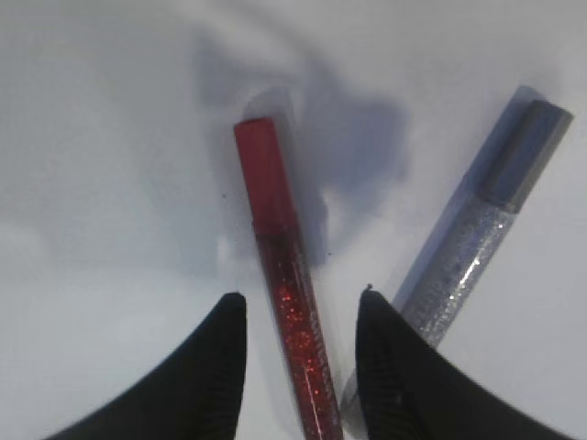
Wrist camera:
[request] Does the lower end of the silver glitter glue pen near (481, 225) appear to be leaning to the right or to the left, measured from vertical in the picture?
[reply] left
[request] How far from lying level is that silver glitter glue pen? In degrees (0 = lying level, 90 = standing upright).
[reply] 0°
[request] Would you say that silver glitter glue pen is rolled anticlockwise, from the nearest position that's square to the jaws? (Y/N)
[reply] N
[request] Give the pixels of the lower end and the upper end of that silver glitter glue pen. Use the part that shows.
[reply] (415, 335) and (554, 105)
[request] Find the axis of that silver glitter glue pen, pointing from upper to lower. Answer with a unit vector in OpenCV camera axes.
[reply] [-0.42, 0.87, 0.27]
